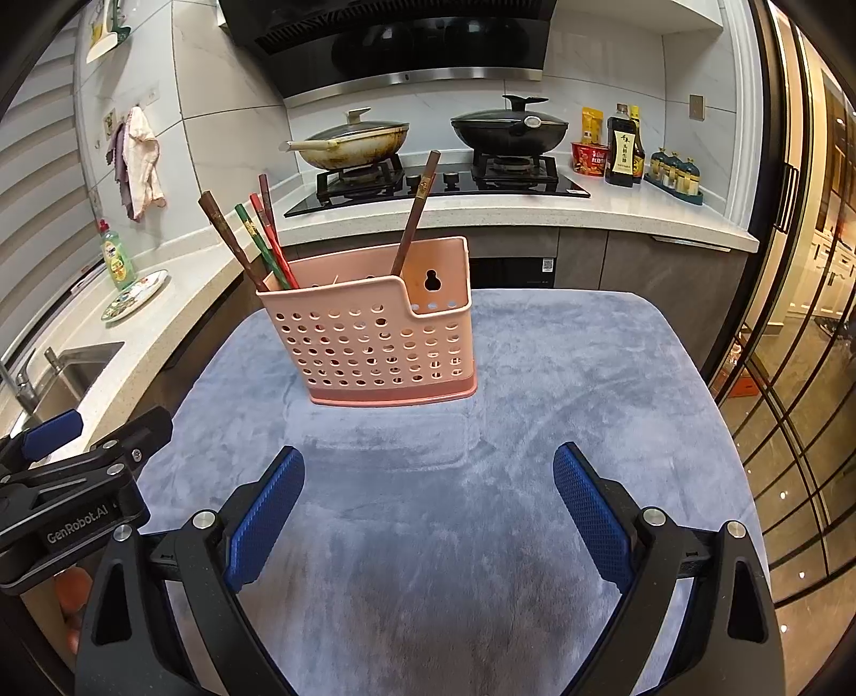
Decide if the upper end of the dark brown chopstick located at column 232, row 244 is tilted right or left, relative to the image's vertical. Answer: Left
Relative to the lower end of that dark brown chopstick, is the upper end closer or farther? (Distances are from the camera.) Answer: Closer
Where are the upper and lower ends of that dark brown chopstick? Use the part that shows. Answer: column 202, row 193 and column 265, row 294
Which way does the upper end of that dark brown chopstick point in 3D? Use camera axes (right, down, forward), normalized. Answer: x=-0.29, y=-0.68, z=-0.67
